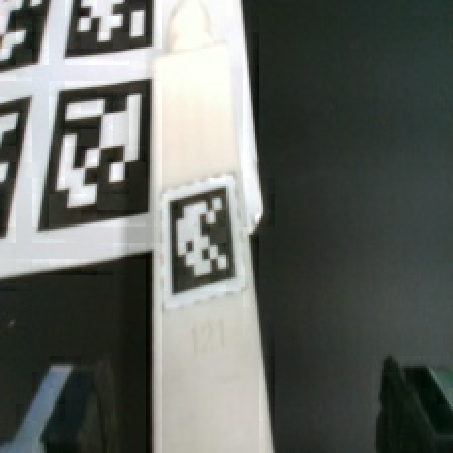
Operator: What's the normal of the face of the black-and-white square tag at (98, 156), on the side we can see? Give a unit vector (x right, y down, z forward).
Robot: [-0.04, -0.54, -0.84]
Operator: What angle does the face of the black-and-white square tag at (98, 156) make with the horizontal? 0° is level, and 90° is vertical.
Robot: 0°
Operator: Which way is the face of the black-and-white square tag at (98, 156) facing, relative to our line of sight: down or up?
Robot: Up
